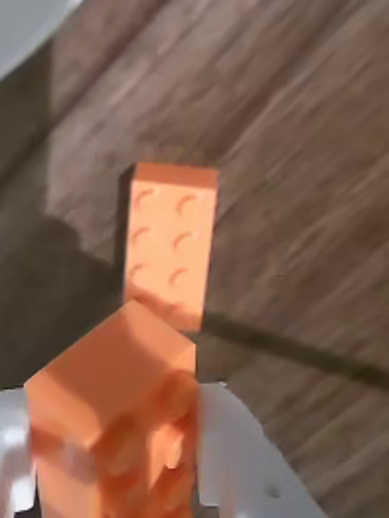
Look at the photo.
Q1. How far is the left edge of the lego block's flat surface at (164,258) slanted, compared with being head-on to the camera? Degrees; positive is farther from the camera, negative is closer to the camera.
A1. -2

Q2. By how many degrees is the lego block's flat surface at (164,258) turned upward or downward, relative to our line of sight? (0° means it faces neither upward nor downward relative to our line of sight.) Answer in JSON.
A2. {"direction": "down", "degrees": 30}

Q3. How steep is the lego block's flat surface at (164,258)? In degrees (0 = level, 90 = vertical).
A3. 6 deg.

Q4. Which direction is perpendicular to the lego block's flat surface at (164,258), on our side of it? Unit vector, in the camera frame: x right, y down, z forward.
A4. x=0.07, y=0.49, z=-0.87

